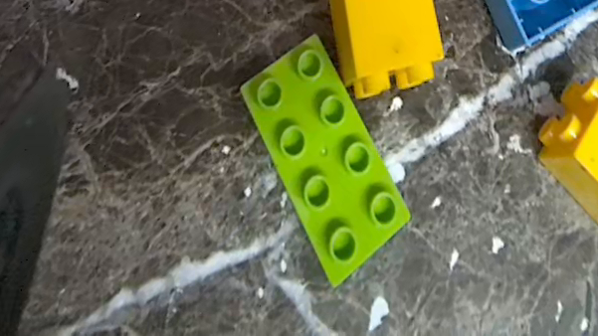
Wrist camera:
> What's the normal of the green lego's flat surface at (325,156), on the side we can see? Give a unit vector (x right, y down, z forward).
(0.08, 0.01, -1.00)
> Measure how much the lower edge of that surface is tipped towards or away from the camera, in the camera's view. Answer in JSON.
{"direction": "none", "degrees": 0}
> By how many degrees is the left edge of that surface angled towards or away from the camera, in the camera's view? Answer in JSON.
{"direction": "towards", "degrees": 7}
